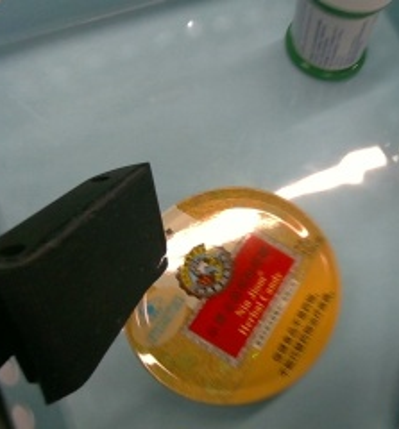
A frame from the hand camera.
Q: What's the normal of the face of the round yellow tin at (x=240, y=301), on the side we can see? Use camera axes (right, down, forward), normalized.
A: (-0.17, -0.26, -0.95)
